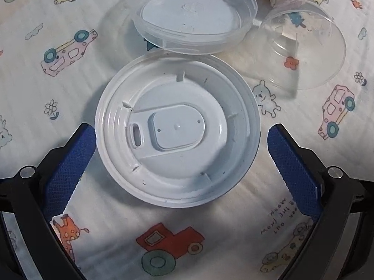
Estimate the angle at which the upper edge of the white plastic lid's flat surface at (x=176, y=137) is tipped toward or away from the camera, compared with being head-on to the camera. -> away by 7 degrees
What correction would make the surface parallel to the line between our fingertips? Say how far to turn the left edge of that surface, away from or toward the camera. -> 0 degrees
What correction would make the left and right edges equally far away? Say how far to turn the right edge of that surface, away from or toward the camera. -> 0 degrees
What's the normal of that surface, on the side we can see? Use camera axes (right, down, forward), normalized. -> x=0.04, y=-0.11, z=-0.99
